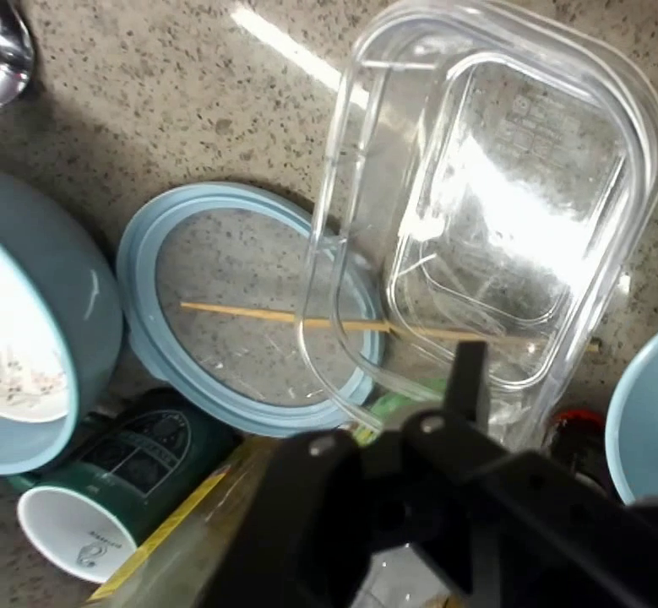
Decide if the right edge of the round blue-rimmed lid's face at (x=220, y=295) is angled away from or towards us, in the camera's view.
Towards
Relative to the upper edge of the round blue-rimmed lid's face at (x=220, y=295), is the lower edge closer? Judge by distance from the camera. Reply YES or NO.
NO
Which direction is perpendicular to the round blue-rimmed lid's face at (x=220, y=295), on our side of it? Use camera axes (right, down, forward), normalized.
[-0.46, 0.44, -0.77]
